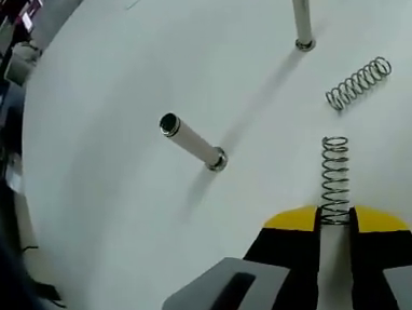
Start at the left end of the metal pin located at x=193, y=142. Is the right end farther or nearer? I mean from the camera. Farther
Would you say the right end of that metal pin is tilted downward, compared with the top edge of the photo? Yes
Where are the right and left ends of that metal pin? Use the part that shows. x=226, y=165 and x=161, y=118
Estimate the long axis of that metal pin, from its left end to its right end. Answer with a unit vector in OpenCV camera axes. [0.46, 0.28, 0.84]
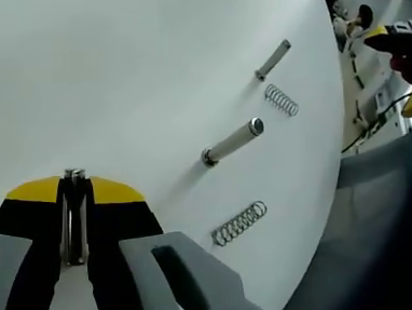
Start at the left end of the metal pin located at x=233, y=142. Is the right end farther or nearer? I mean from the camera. Nearer
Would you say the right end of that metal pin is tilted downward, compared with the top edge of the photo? No
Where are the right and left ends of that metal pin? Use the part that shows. x=262, y=122 and x=203, y=161
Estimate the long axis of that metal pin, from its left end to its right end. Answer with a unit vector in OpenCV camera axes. [0.54, -0.30, -0.79]
